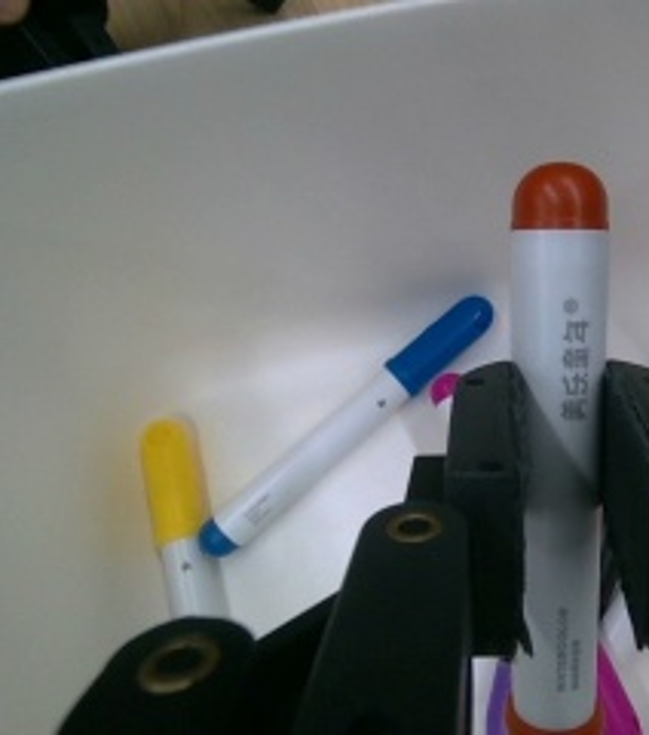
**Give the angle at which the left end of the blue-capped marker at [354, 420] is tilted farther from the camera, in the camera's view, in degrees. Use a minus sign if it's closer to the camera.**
6

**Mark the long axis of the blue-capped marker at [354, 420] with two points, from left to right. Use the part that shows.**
[206, 552] and [488, 301]

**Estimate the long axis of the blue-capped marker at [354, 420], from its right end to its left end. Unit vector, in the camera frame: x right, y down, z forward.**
[-0.74, 0.67, 0.08]

